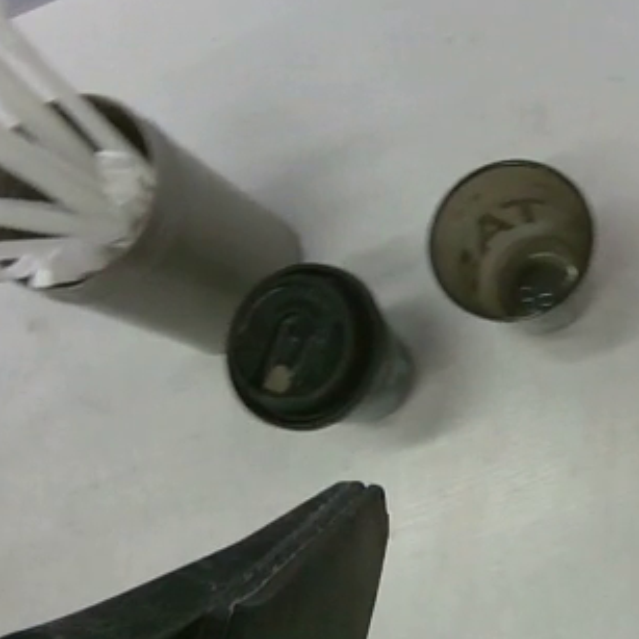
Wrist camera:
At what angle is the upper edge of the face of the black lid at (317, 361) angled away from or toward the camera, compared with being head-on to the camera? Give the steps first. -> Normal (right, down, forward): (-0.46, -0.24, -0.86)
Result: 13 degrees away from the camera
